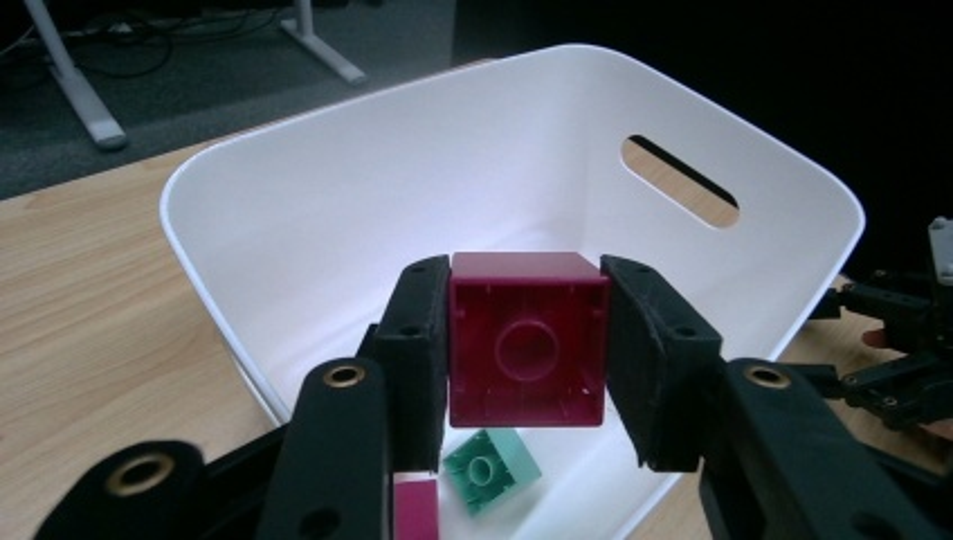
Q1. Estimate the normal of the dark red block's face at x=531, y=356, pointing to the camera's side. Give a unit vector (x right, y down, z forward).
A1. x=0.00, y=0.19, z=-0.98

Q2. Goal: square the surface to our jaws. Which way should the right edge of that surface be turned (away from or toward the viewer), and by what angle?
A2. 0 degrees.

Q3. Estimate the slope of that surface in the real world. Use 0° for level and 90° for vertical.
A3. 52 degrees.

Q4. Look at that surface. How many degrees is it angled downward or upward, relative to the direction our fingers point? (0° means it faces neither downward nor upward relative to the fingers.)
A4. Up by 7 degrees.

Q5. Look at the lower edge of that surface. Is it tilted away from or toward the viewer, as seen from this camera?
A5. Away.

